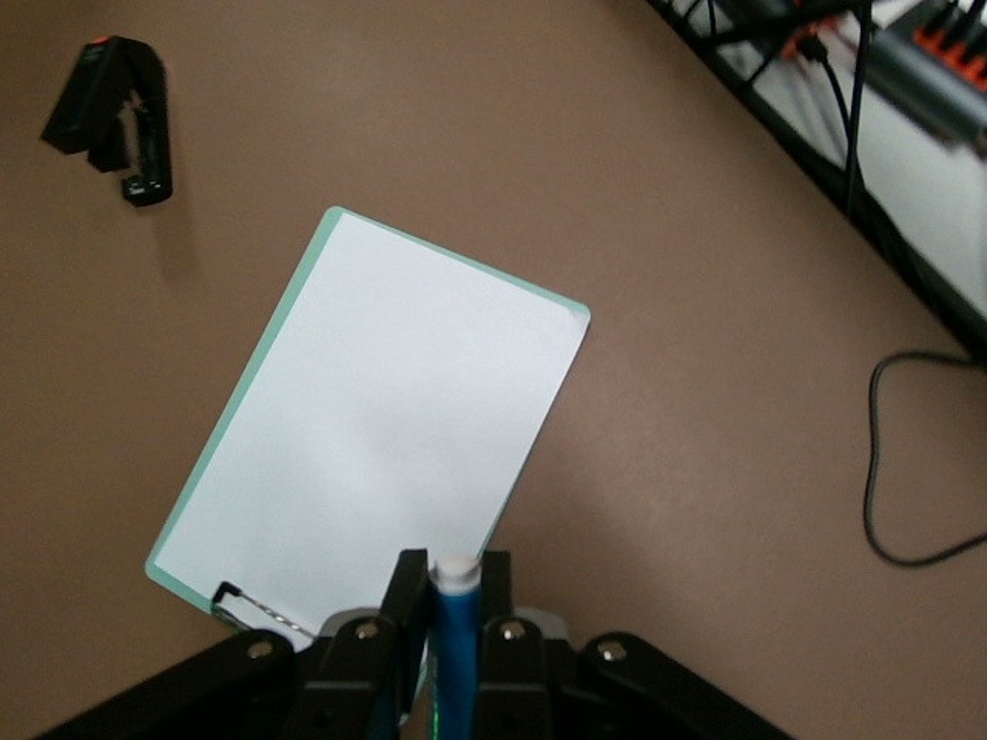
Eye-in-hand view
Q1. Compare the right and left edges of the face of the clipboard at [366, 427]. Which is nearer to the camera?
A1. right

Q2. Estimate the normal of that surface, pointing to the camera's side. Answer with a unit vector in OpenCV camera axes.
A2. x=-0.17, y=-0.19, z=-0.97

